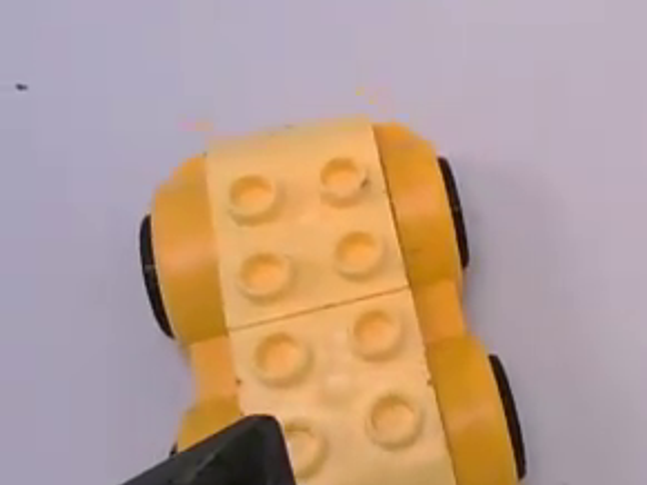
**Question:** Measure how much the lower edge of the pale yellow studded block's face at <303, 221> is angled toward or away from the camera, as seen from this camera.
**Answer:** Toward by 23 degrees.

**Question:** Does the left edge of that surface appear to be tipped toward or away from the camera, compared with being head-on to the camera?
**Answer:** Away.

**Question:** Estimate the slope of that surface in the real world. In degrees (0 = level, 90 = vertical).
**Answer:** 1 degree.

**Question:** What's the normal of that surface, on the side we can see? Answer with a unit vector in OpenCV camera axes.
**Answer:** x=-0.13, y=-0.37, z=-0.92

